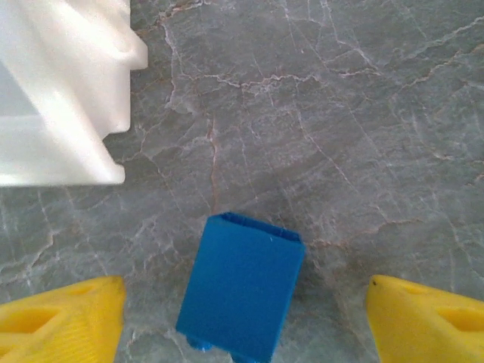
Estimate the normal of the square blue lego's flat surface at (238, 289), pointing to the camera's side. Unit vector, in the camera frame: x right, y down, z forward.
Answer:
x=-0.15, y=-0.06, z=-0.99
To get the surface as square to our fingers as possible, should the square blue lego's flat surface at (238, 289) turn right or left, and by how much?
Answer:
Turn it 9° right
